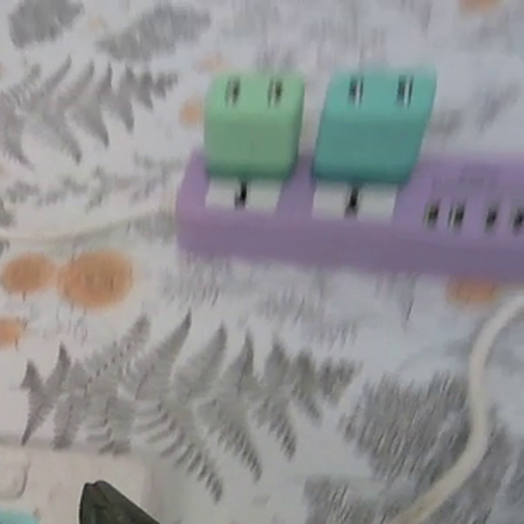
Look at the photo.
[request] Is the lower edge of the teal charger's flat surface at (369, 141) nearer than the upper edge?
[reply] No.
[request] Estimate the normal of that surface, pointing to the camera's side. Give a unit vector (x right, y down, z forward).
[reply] x=-0.14, y=0.75, z=-0.64
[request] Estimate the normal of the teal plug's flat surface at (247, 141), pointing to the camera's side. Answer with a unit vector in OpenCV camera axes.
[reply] x=-0.12, y=0.76, z=-0.63
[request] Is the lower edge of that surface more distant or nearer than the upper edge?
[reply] More distant.
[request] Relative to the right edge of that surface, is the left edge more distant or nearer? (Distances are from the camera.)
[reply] More distant.
